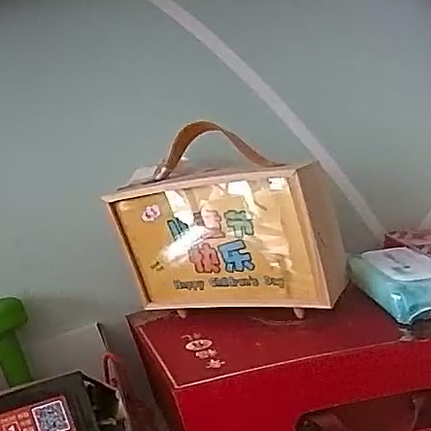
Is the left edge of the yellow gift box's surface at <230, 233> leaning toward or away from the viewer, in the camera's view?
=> Away from the viewer.
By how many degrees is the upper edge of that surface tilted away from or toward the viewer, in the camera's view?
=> 14° toward the viewer.
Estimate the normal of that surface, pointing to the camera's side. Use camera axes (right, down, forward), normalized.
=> (-0.35, 0.21, -0.91)
